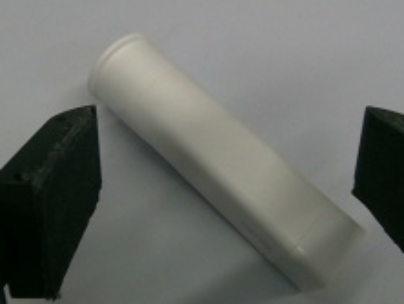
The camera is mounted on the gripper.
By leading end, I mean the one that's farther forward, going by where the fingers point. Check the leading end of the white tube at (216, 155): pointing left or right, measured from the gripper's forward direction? left
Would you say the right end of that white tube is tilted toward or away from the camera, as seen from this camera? toward
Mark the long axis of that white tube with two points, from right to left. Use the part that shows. (338, 268) and (106, 51)
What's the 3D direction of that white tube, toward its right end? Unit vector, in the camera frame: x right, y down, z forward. x=0.71, y=0.67, z=-0.22
